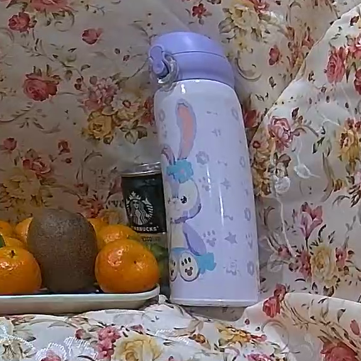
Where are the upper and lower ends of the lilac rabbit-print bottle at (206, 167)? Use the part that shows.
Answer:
(182, 32) and (213, 305)
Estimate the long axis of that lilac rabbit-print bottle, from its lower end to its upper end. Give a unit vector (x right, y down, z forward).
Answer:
x=-0.05, y=-0.98, z=0.20
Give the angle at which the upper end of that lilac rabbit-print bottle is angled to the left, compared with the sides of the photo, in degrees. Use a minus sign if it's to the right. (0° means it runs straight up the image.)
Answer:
6
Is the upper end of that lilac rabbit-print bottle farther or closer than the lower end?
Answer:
Farther
